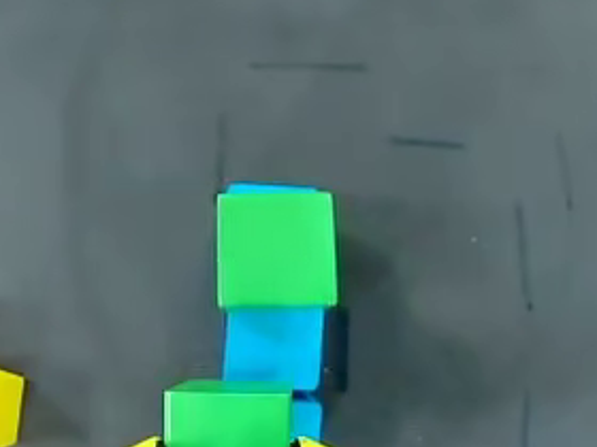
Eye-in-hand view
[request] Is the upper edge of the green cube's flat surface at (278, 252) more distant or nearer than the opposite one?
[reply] More distant
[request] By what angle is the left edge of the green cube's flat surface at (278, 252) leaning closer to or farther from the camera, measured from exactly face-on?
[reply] Closer by 2°
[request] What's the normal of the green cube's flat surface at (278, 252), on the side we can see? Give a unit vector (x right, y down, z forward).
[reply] (0.07, -0.23, -0.97)
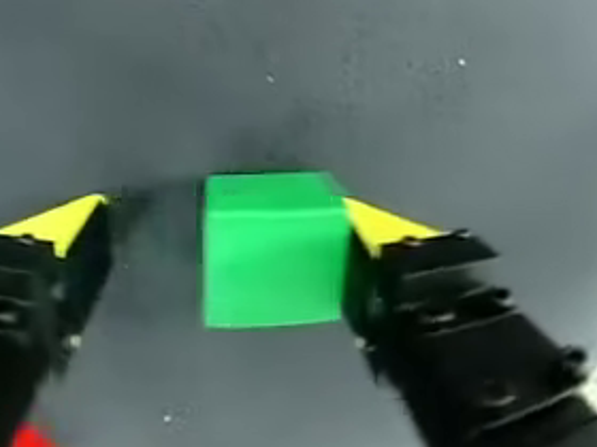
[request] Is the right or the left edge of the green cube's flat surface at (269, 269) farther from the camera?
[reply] Right
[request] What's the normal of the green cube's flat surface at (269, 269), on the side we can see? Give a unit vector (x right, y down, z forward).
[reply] (0.23, 0.33, -0.91)
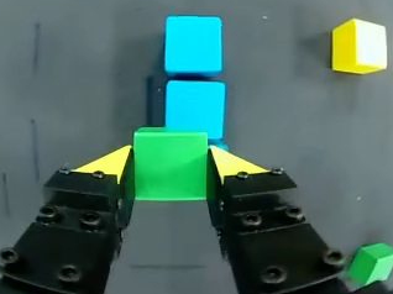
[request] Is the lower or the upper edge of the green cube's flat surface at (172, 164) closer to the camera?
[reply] Upper
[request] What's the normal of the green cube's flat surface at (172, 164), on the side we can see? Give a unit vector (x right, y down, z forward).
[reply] (0.11, 0.12, -0.99)
